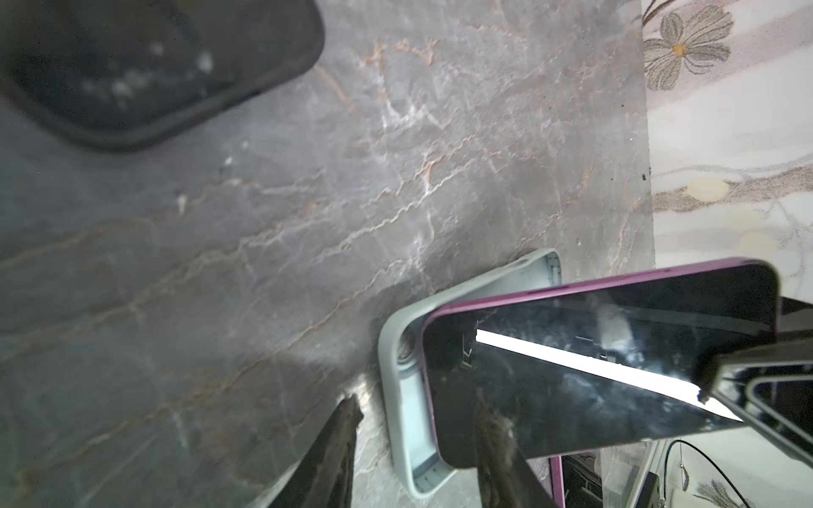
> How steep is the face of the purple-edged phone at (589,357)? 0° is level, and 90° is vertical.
41°
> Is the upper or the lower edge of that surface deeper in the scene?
the lower edge
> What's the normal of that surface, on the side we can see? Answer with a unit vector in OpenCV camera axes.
x=-0.05, y=0.13, z=-0.99
